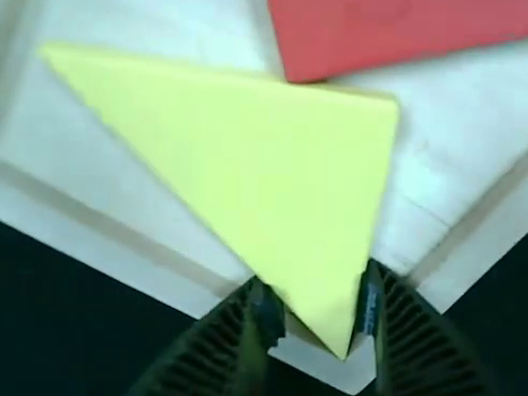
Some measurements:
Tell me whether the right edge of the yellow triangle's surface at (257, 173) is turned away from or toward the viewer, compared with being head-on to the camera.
Toward.
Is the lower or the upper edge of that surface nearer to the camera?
Upper.
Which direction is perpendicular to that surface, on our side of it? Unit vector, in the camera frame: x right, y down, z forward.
[-0.16, 0.37, -0.91]
